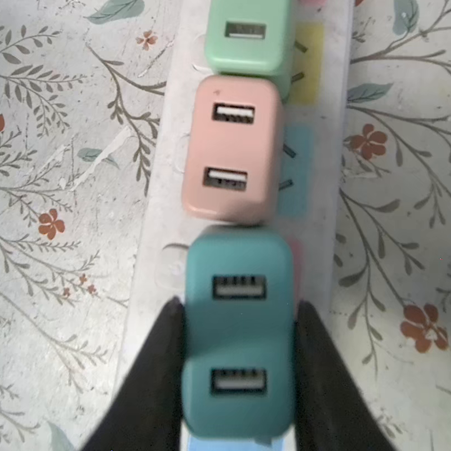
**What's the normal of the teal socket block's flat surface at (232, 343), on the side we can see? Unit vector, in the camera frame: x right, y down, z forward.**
x=-0.02, y=0.05, z=-1.00

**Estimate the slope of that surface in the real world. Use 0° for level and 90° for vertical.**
10 degrees

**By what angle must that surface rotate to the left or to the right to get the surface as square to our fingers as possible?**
turn it left by 1 degree

